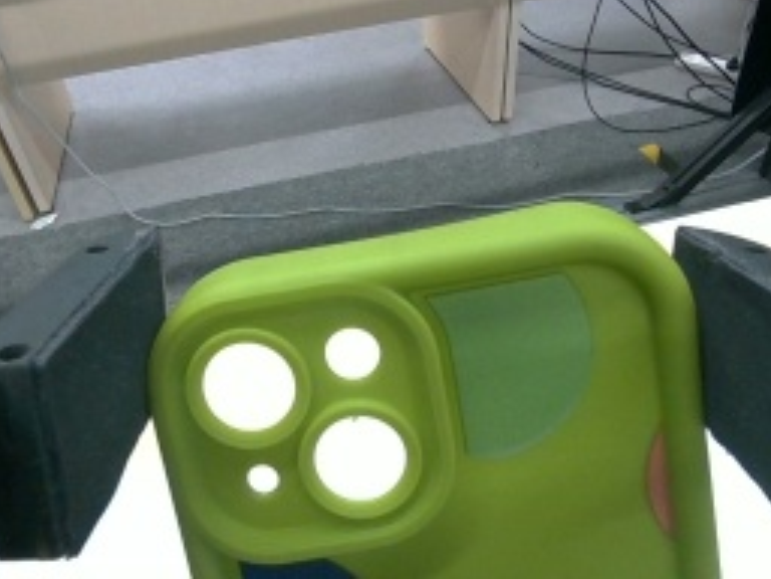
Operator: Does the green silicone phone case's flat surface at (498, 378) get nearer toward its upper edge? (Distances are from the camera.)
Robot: Yes.
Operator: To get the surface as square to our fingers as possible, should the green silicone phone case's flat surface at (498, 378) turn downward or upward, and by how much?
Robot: Turn it 9° downward.
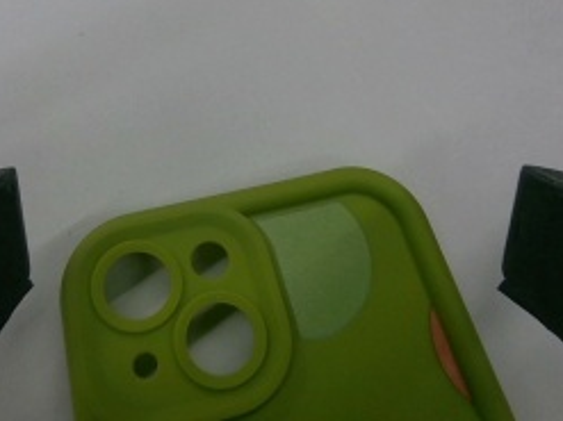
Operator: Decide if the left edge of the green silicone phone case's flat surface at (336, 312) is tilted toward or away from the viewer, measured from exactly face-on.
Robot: Toward the viewer.
